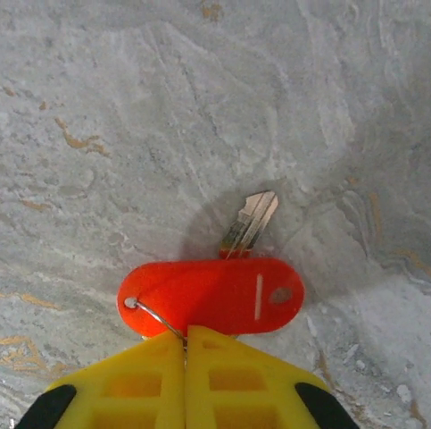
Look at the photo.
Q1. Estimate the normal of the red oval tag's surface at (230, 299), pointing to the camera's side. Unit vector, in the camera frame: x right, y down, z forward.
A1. [0.11, 0.15, -0.98]

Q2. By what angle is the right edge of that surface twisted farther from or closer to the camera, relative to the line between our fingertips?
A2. Farther by 1°.

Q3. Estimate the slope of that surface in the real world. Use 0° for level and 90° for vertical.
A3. 4°.

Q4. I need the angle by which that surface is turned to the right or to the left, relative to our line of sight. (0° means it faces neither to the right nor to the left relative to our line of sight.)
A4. Right by 9°.

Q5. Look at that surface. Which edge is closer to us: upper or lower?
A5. Upper.

